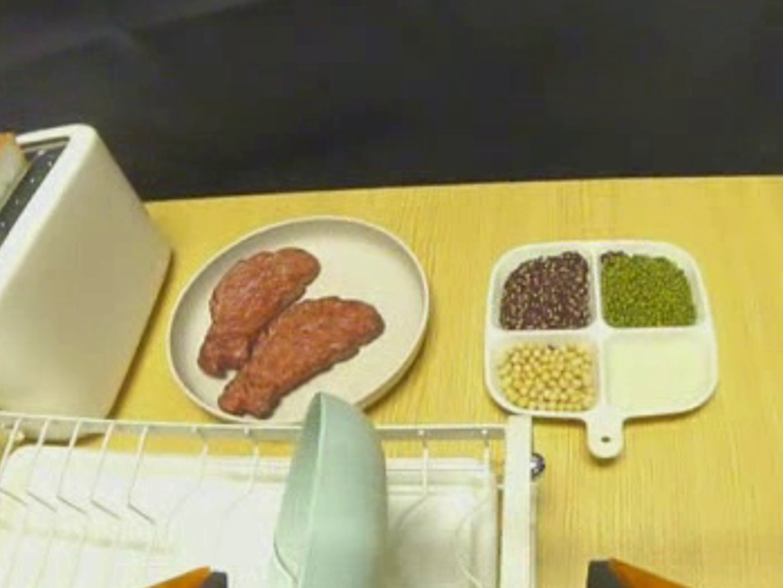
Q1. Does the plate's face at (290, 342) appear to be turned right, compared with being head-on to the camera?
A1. nope

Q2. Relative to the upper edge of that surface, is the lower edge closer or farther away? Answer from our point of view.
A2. closer

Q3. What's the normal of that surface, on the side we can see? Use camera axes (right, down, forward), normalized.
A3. [-0.18, -0.64, -0.74]

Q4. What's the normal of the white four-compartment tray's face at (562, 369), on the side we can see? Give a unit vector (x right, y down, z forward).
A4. [-0.20, -0.64, -0.74]

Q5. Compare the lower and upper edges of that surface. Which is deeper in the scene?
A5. upper

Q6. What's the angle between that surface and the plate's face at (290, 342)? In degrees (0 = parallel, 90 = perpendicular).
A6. 1 degree

